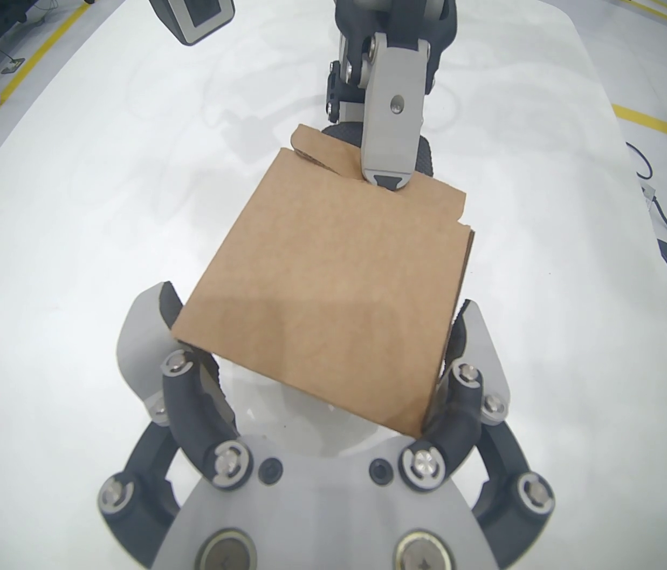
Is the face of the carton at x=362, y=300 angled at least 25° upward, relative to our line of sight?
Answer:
No
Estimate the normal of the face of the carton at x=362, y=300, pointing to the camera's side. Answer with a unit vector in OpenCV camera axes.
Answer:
(0.10, -0.28, -0.95)
